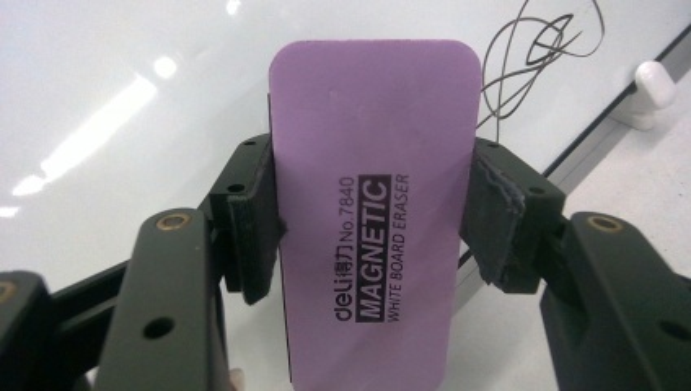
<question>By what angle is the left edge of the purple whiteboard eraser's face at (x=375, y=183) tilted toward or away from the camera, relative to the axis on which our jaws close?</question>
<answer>2 degrees toward</answer>
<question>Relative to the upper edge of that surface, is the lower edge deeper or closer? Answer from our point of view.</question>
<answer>deeper</answer>
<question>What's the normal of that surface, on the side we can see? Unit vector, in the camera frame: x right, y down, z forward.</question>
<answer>[0.03, 0.25, -0.97]</answer>
